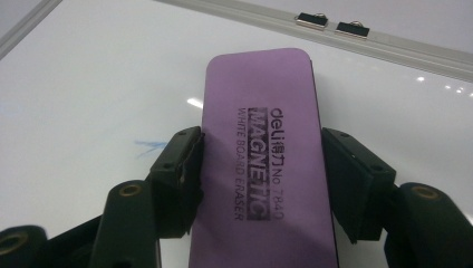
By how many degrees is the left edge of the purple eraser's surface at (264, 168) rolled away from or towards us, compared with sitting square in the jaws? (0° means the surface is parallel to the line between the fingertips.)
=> Away from us by 10°.
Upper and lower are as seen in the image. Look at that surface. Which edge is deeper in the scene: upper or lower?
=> The upper edge.
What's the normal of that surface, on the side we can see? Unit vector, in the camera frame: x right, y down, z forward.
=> [-0.16, -0.34, -0.93]
